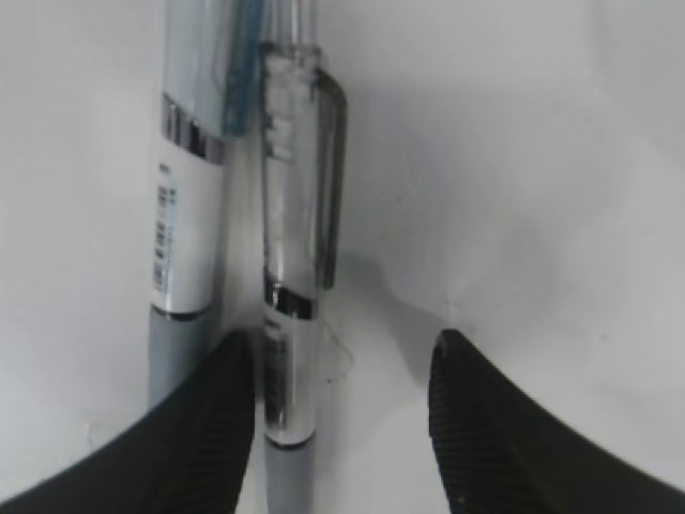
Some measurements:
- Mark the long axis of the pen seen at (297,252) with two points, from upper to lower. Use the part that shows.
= (307,0) and (285,513)
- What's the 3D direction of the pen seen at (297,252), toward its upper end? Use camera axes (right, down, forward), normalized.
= [0.07, -0.93, -0.37]
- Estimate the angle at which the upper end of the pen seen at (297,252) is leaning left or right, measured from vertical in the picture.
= Right by 2 degrees
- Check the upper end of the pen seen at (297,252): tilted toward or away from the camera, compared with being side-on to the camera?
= Toward the camera
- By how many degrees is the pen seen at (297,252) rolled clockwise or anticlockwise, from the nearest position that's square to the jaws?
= Clockwise by 4 degrees
